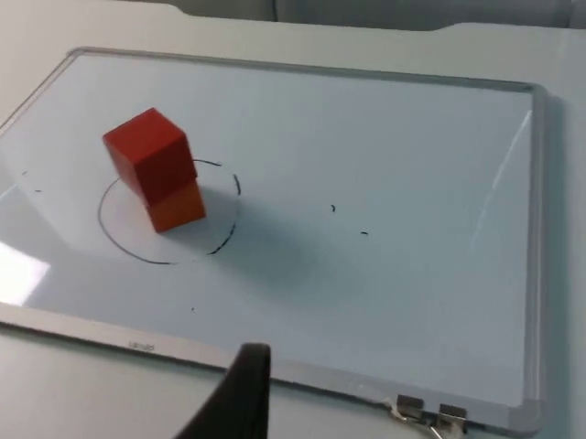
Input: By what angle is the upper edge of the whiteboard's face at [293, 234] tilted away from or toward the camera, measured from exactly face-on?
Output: away from the camera by 41°
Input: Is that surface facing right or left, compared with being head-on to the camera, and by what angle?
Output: left by 6°
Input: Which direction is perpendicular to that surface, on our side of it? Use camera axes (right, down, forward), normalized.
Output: x=-0.08, y=-0.67, z=-0.74
